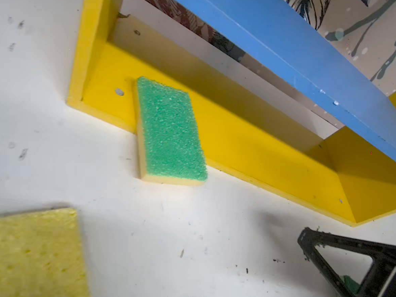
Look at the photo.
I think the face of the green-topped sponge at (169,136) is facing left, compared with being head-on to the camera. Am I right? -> No
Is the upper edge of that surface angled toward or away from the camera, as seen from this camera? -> Away
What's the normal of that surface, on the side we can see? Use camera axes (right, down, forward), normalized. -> x=0.53, y=-0.56, z=-0.63
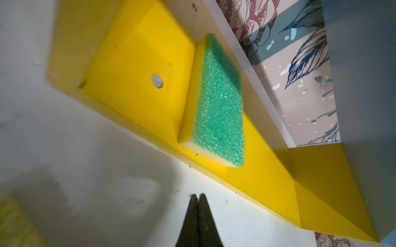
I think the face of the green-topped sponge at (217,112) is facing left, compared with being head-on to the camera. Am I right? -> No
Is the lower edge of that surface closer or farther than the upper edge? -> Closer
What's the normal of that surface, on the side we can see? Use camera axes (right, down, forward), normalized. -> x=0.72, y=-0.22, z=-0.66
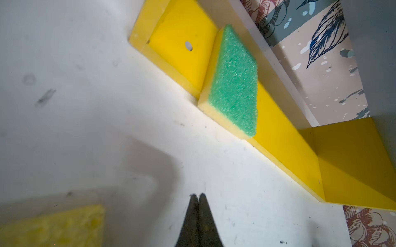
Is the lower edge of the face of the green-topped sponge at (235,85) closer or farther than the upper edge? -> Closer
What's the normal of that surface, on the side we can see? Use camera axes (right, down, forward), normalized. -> x=0.63, y=-0.23, z=-0.74
